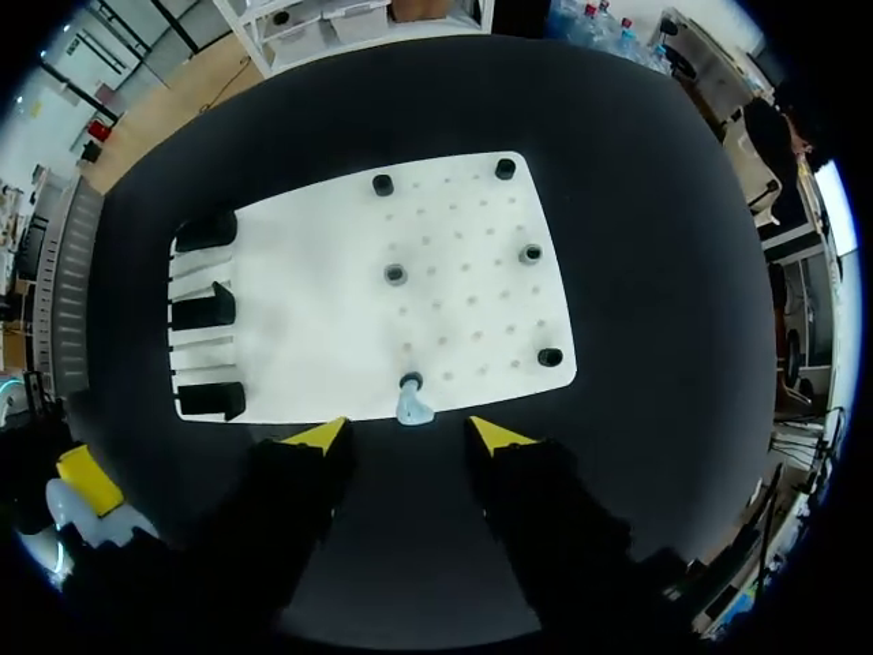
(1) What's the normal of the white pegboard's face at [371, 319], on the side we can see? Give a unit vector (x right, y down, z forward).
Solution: x=0.01, y=-0.05, z=-1.00
